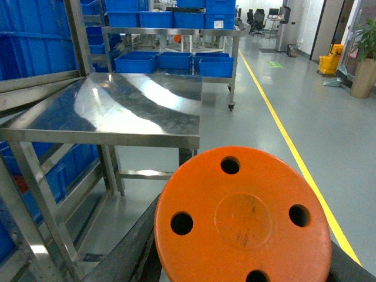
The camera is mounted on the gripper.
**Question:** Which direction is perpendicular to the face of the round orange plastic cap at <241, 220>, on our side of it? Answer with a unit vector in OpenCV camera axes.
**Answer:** x=-0.04, y=-0.31, z=-0.95

